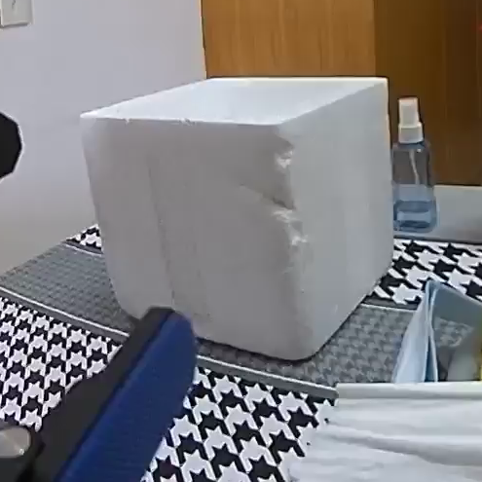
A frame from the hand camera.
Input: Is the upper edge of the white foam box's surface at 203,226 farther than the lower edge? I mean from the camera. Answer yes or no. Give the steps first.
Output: Normal (right, down, forward): x=-0.54, y=0.38, z=-0.75
Result: No.
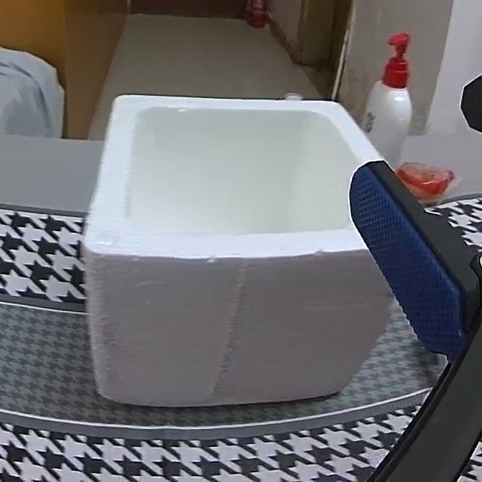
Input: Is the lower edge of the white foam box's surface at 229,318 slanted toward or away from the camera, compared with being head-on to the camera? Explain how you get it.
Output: Normal (right, down, forward): x=0.15, y=0.68, z=-0.72
Result: Away from the camera.
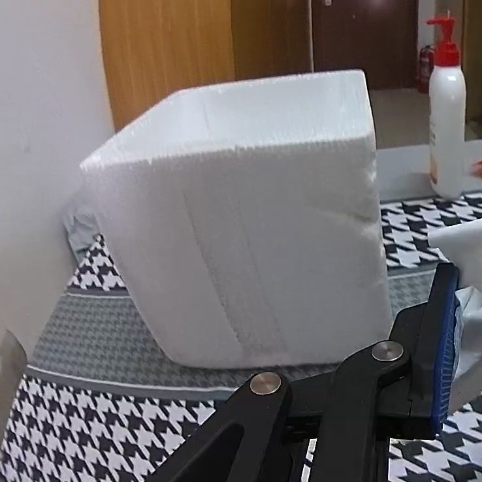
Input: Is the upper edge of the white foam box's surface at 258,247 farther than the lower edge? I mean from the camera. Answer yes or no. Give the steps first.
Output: Normal (right, down, forward): x=-0.19, y=0.56, z=-0.80
Result: No.
